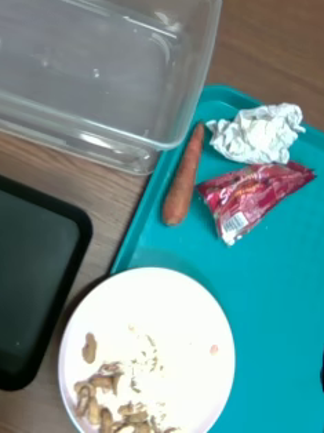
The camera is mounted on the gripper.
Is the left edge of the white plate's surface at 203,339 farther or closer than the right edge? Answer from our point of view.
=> Closer.
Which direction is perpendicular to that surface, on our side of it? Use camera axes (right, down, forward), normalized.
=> [0.33, -0.14, -0.93]
